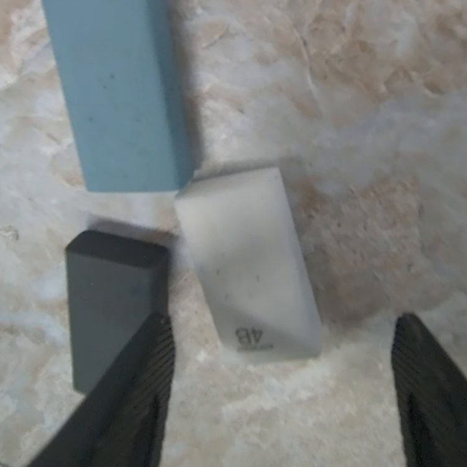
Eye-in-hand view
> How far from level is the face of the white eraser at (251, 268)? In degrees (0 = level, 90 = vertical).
2°
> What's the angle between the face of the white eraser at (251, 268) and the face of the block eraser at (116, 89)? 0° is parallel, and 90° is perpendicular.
3°
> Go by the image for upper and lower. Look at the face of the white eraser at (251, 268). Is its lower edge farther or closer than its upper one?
Farther
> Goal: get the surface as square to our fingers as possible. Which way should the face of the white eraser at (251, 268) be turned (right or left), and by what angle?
Turn it right by 8°
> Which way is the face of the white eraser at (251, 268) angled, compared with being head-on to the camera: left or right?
Left
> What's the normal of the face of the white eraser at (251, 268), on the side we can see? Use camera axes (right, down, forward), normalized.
[-0.26, 0.52, -0.82]
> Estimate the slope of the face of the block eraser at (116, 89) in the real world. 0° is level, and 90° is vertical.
0°
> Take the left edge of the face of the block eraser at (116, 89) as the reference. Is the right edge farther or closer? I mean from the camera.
Closer
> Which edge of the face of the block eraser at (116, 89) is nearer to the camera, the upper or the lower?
Upper
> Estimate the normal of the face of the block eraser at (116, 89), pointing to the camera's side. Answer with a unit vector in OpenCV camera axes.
[-0.29, 0.54, -0.79]
